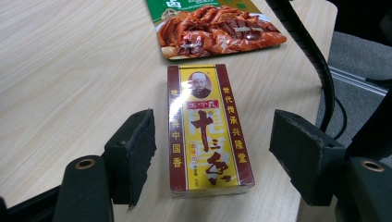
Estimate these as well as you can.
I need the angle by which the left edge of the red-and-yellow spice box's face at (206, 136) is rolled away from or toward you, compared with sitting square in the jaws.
toward by 3 degrees
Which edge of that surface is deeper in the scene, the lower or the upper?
upper
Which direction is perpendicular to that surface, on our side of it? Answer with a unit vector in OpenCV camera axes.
(0.05, -0.57, -0.82)
